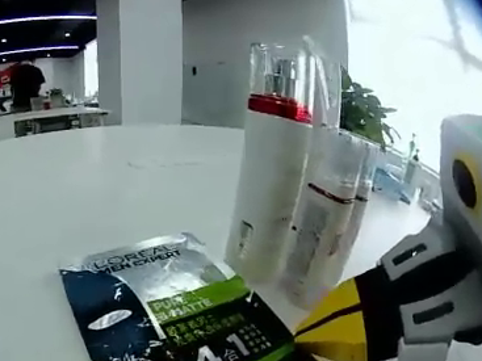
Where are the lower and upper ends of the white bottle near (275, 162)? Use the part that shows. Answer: (245, 280) and (285, 44)
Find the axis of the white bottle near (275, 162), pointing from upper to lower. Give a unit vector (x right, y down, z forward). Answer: [-0.20, 0.96, 0.18]
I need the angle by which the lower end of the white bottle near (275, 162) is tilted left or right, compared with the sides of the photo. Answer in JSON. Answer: {"direction": "left", "degrees": 10}
